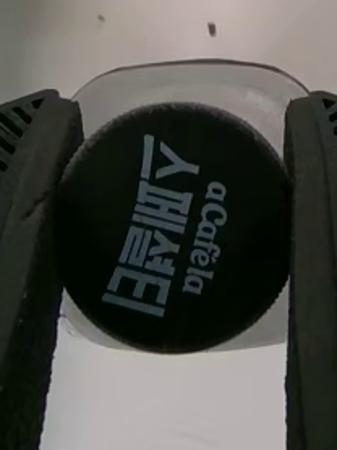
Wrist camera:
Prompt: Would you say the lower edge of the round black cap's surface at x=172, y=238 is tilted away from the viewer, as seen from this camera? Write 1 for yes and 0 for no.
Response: 1

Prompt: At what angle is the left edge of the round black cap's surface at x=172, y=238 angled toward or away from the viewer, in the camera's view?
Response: 4 degrees away from the viewer

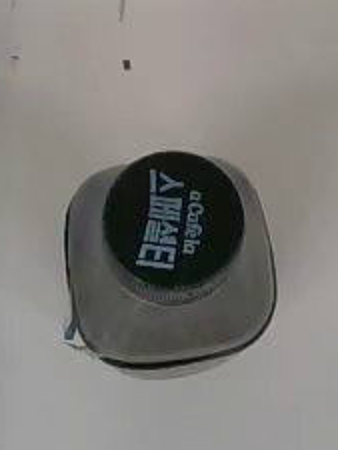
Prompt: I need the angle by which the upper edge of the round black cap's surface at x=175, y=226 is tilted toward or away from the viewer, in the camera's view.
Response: 12 degrees away from the viewer

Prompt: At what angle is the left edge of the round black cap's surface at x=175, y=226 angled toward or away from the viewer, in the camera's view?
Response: 1 degree toward the viewer

